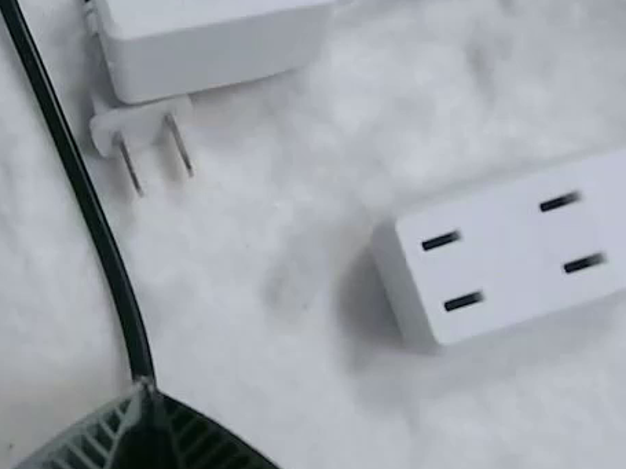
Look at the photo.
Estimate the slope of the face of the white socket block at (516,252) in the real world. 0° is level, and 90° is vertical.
4 deg.
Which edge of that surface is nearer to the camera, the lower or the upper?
Lower.
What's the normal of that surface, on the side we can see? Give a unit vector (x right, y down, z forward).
(0.05, -0.26, -0.96)
